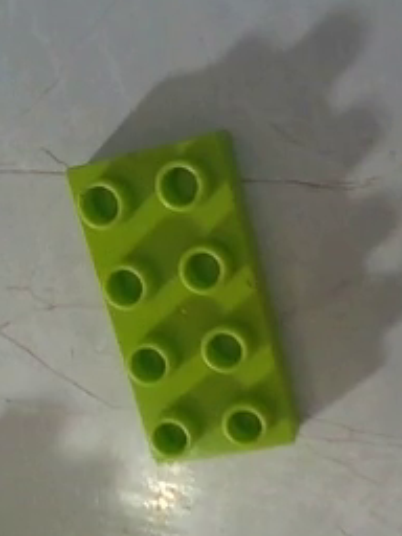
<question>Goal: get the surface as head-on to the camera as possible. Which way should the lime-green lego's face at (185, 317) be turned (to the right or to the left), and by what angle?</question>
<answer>turn it 16 degrees right</answer>
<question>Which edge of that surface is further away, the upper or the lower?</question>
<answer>lower</answer>
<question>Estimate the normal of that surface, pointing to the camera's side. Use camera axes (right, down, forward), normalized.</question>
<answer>[-0.25, 0.20, -0.95]</answer>
